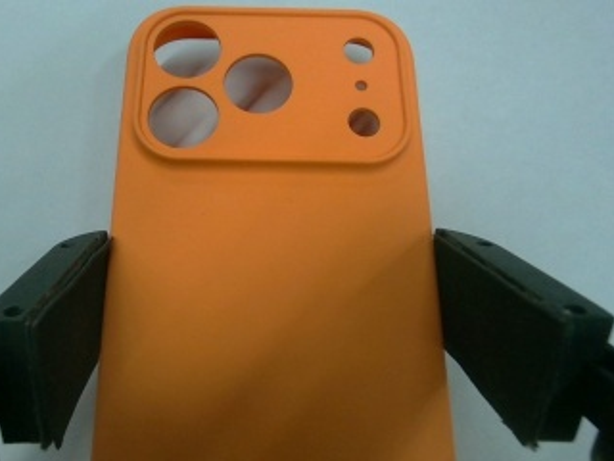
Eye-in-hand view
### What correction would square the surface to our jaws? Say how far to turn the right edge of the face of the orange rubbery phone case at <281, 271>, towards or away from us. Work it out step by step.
Normal (right, down, forward): (0.19, -0.24, -0.95)
Line between the fingertips: (0.98, 0.00, 0.19)
Result: 0 degrees

